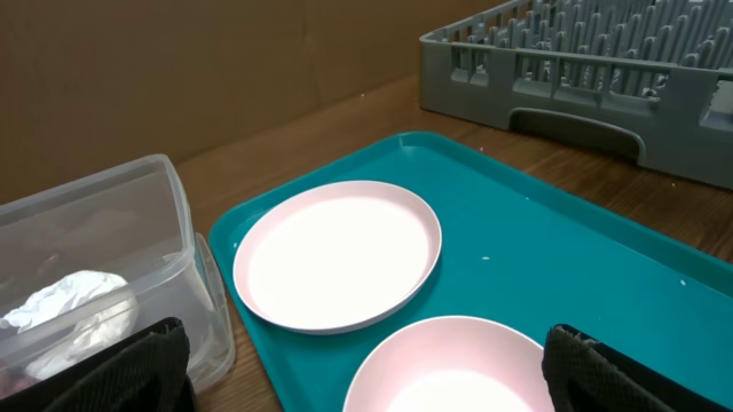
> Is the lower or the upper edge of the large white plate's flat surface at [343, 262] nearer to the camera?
the lower edge
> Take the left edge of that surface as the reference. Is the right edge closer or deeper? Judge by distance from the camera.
closer
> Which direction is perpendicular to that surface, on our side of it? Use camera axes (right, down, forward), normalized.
x=-0.15, y=-0.77, z=-0.62
